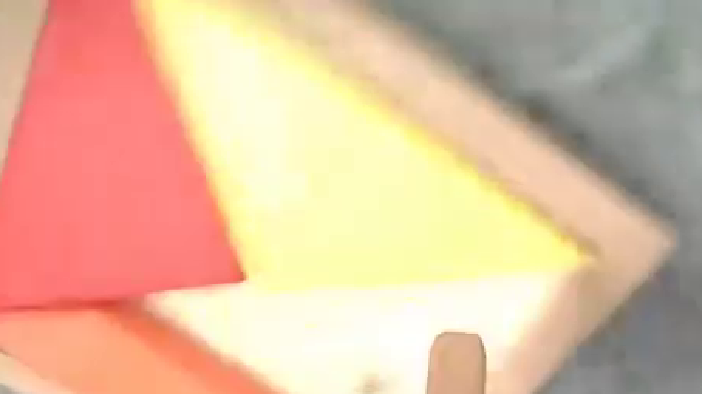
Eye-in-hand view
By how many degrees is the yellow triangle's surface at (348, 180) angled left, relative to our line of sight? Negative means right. 13
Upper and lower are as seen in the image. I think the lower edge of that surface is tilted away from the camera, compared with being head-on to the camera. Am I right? Yes
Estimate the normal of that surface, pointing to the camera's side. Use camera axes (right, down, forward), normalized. (-0.21, 0.38, -0.90)
